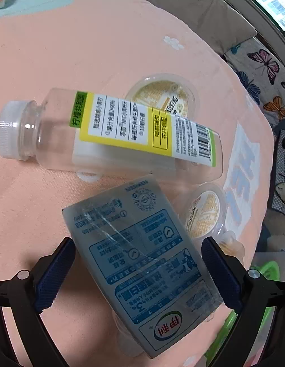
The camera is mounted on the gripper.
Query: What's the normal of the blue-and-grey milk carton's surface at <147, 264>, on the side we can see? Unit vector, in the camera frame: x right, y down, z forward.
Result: (0.31, -0.42, -0.85)
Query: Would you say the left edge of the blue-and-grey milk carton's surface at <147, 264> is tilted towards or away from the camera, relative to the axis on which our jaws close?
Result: Towards
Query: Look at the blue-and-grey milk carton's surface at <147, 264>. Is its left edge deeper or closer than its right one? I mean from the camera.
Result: Closer
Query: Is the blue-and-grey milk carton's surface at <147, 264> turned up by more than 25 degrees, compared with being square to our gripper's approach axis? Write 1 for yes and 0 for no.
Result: 1
